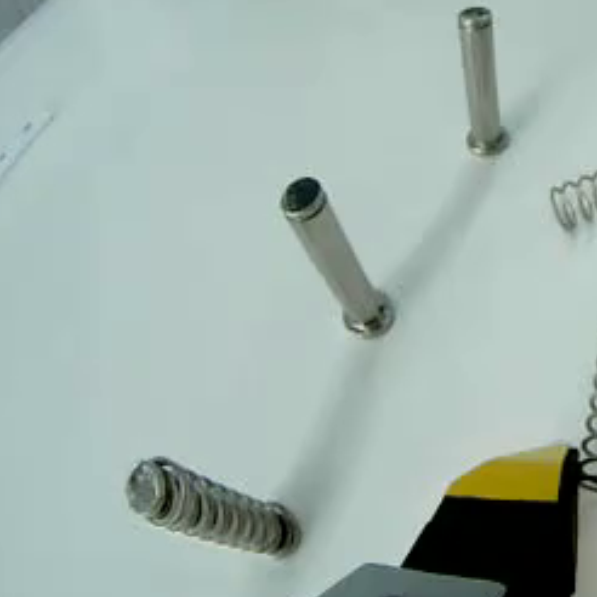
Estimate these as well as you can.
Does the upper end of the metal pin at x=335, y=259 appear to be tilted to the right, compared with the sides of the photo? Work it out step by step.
Ends: upper x=294, y=181; lower x=381, y=335
Result: No
